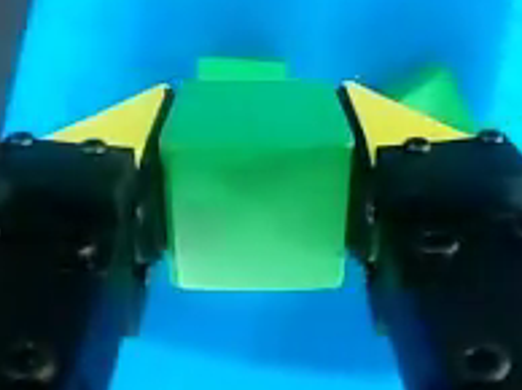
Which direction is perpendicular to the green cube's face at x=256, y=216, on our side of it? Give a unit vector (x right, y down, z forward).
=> (0.02, 0.53, -0.85)
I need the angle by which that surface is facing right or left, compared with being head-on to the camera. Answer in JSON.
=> {"direction": "right", "degrees": 1}
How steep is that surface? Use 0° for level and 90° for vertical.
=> 14°
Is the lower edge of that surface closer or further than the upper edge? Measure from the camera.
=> Further
